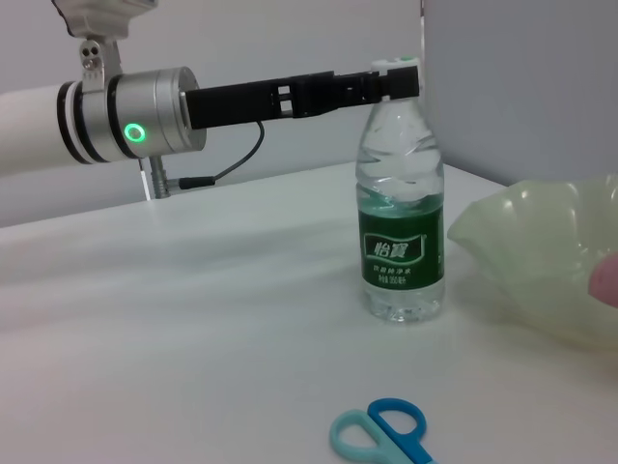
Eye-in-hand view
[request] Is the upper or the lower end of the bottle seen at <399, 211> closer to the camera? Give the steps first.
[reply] Ends: upper <392, 100>; lower <407, 321>
Axis, lower to upper (right, down, forward): [-0.11, -0.95, -0.28]
Result: Upper.
